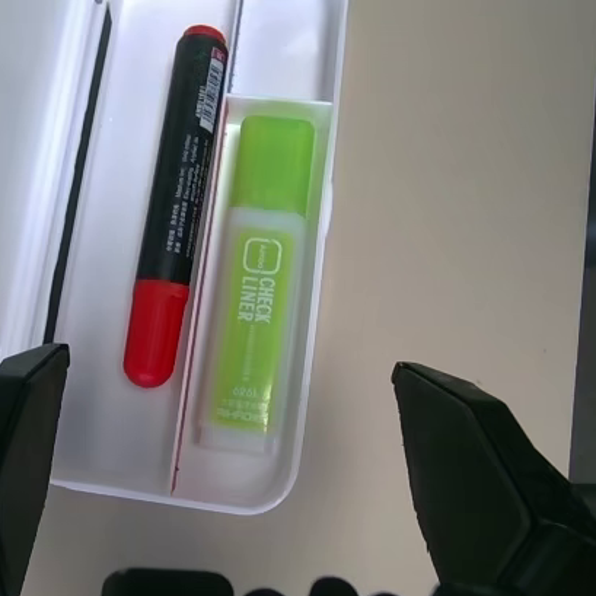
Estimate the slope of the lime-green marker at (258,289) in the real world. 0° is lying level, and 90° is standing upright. 0 degrees.
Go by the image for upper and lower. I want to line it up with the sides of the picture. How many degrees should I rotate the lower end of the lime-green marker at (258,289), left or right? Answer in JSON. {"turn": "right", "degrees": 8}
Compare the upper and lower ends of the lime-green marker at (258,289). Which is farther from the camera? The upper end.
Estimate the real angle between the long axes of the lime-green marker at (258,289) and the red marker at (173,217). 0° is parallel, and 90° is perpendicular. 0 degrees.
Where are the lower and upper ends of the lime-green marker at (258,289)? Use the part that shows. (236,450) and (282,118)
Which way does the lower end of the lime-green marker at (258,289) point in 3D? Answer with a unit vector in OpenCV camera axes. (-0.11, 0.96, -0.27)
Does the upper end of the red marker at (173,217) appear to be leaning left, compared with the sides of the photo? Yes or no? No.
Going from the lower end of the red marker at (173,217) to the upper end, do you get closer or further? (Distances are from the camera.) Further.
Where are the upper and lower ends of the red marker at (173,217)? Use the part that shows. (205,25) and (145,387)
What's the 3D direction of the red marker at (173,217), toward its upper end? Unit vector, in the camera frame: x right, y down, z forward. (0.12, -0.96, 0.26)
